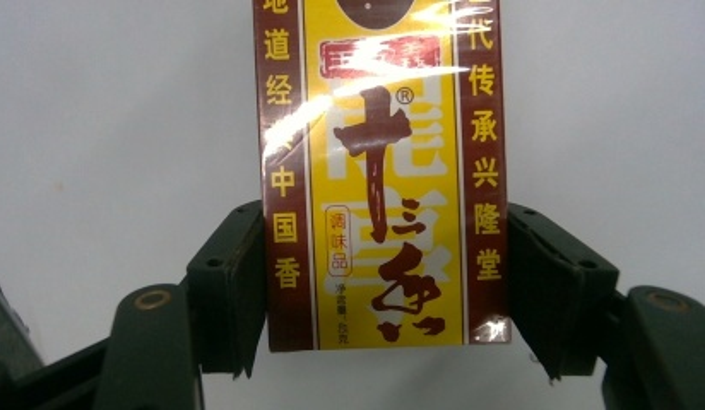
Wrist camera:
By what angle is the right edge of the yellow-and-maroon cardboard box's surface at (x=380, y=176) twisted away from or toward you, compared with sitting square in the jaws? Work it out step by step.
Normal (right, down, forward): (0.01, -0.03, -1.00)
Line between the fingertips: (1.00, 0.00, 0.03)
Result: 1 degree toward me
